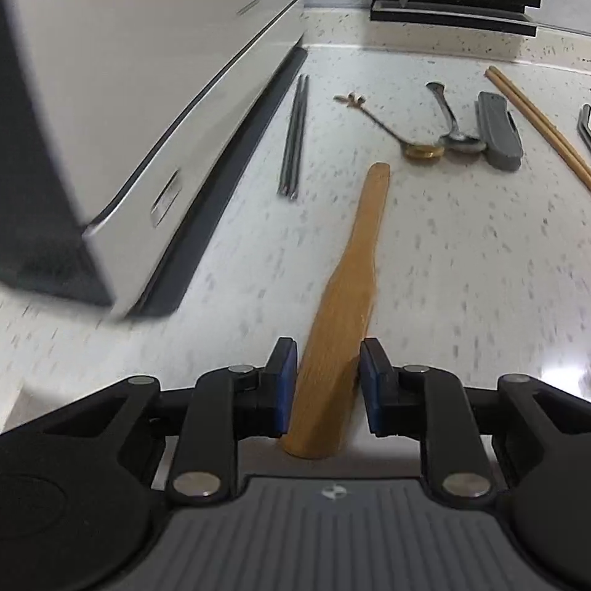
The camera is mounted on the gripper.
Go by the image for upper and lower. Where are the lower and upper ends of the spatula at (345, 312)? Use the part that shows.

(306, 460) and (382, 162)

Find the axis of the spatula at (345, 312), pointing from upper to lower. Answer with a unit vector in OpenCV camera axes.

[-0.26, 0.72, -0.64]

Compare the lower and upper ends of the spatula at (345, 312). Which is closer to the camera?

The lower end

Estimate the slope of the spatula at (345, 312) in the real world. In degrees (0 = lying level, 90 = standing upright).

1°

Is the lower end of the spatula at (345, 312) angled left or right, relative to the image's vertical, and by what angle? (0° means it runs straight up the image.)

14° left

